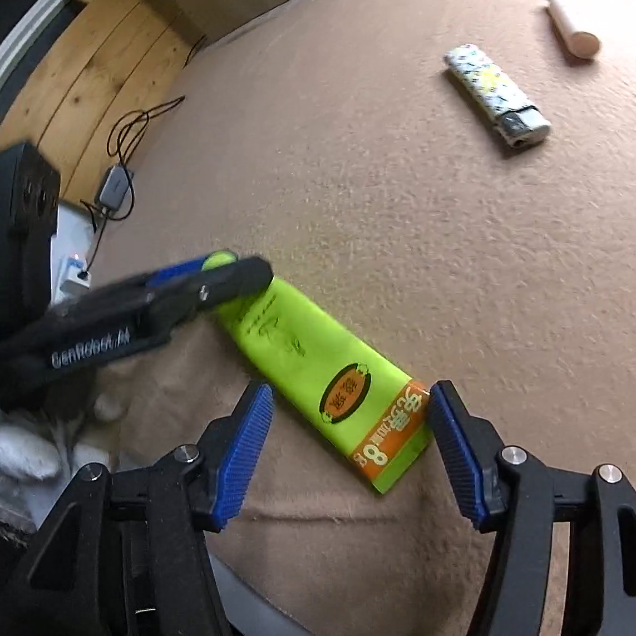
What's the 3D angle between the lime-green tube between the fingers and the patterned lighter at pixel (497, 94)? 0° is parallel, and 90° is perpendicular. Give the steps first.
Ends: left (239, 287); right (420, 455)
Axis, right to left (right, down, forward): [-0.65, -0.56, 0.52]
Other ends: upper (455, 46); lower (534, 145)
Other axis, lower to upper: [-0.15, -0.93, 0.34]
Result: 38 deg.

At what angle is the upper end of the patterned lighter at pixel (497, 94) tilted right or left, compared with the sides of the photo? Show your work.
Ends: upper (455, 46); lower (534, 145)
Result: Left by 38 deg.

